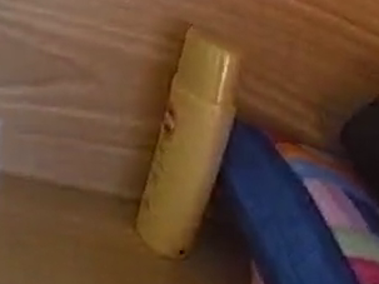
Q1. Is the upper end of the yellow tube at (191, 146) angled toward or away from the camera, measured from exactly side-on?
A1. toward

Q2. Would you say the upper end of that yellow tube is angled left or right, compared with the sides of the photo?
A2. right

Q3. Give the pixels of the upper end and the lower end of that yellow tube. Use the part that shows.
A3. (217, 36) and (159, 255)

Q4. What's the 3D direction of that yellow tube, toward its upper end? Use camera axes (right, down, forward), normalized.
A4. (0.29, -0.90, -0.32)

